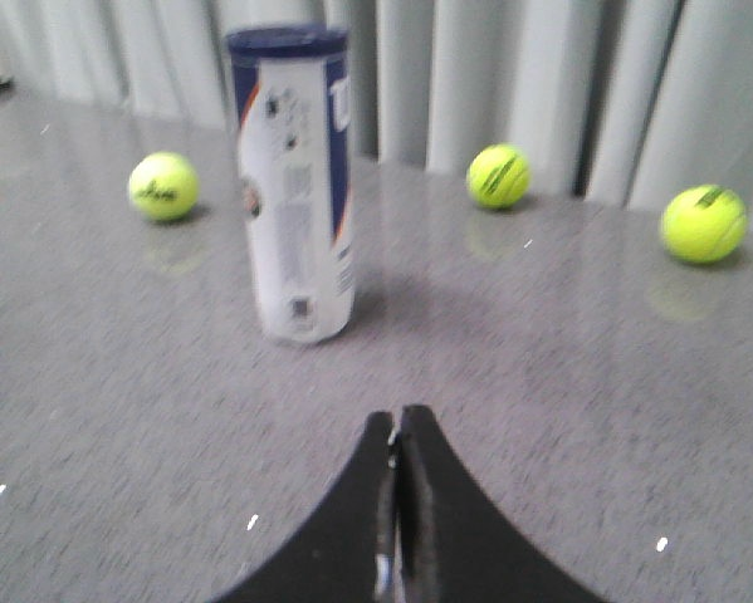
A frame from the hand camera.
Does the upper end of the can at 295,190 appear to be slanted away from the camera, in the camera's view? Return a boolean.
false
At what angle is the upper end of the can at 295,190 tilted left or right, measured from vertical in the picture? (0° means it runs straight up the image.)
3 degrees left
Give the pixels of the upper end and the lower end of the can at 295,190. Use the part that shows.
285,24 and 304,342
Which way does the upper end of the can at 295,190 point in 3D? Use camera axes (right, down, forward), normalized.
(0.02, -0.82, -0.57)
